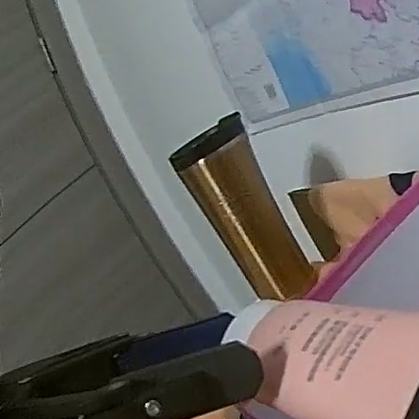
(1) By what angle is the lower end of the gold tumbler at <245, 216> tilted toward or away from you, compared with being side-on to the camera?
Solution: 18 degrees away from me
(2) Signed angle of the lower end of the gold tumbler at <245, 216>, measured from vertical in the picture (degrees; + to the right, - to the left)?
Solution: 29
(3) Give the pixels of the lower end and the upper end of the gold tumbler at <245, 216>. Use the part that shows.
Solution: <294, 299> and <202, 131>
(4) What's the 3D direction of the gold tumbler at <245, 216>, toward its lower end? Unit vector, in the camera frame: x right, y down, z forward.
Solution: x=0.50, y=0.83, z=0.25
